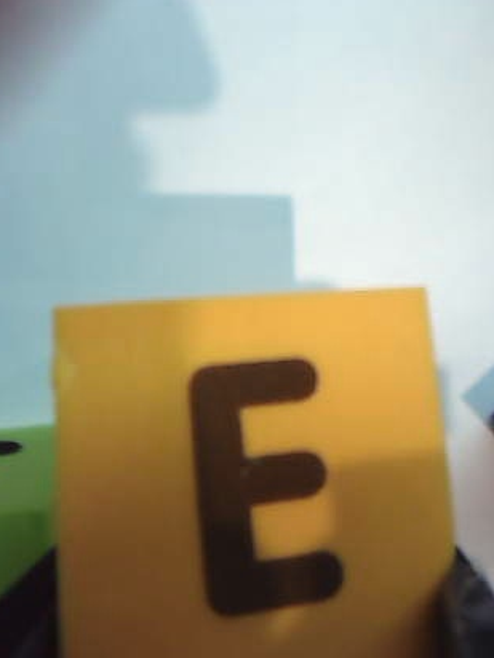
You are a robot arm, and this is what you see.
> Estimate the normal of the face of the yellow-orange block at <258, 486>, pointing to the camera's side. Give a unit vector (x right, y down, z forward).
(0.13, -0.15, -0.98)
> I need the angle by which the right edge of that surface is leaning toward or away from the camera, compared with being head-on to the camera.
8 degrees away.
